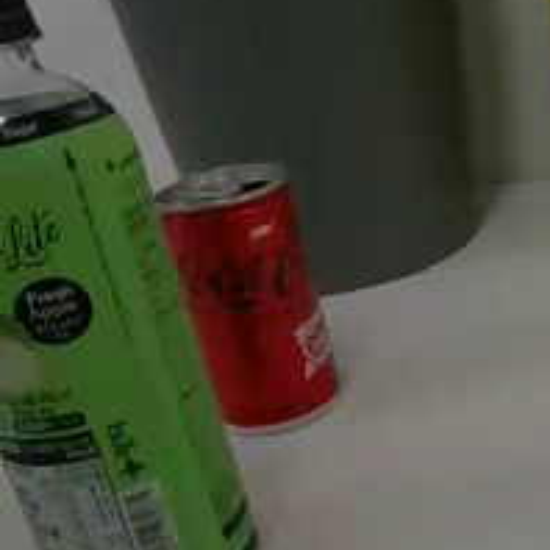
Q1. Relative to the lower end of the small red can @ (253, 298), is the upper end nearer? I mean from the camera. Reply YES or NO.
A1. YES

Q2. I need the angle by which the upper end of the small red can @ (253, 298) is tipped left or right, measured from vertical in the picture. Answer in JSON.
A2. {"direction": "left", "degrees": 14}

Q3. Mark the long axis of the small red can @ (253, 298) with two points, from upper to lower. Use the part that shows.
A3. (221, 168) and (285, 425)

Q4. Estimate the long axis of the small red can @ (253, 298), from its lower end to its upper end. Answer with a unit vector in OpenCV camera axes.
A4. x=-0.21, y=-0.92, z=-0.34

